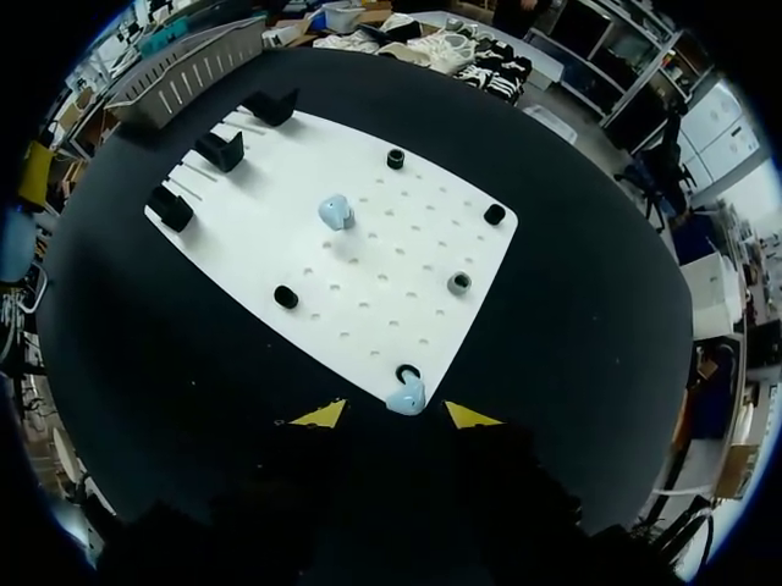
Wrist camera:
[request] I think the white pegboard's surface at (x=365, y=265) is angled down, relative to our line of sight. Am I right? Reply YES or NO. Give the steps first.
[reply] Normal (right, down, forward): x=0.07, y=-0.24, z=-0.97
Result: NO
